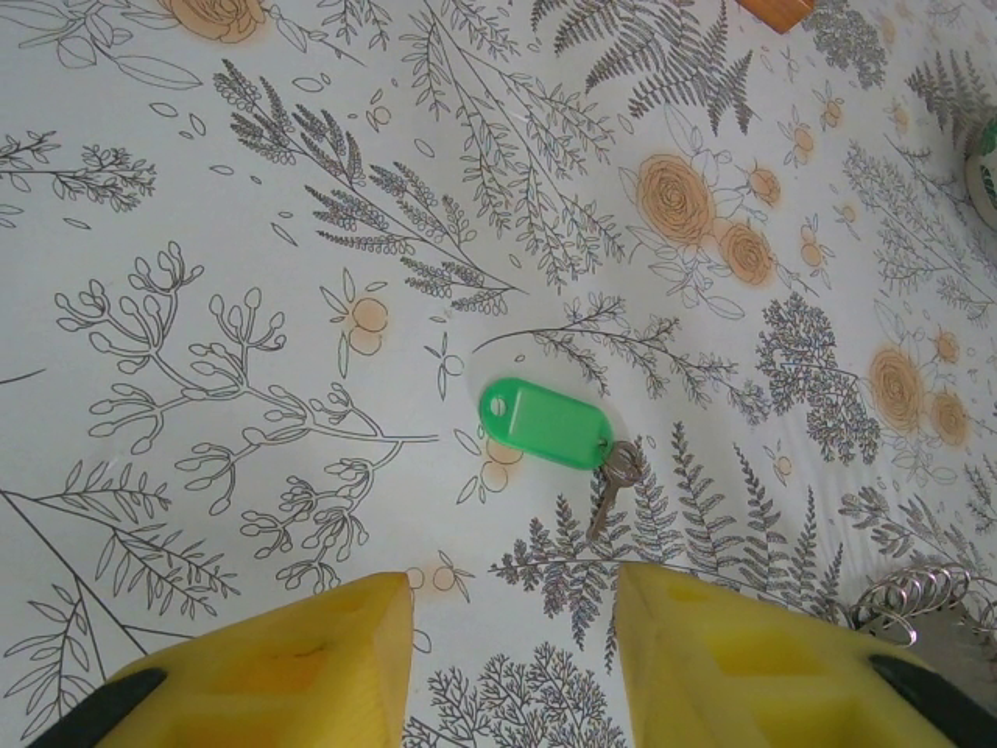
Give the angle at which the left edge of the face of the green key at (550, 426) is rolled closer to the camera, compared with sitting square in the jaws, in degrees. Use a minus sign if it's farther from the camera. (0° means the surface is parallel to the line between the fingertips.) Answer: 23
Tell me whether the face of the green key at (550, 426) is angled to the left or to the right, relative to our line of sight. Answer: Right.
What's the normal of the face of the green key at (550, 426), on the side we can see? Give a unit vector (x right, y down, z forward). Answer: [0.37, -0.15, -0.92]
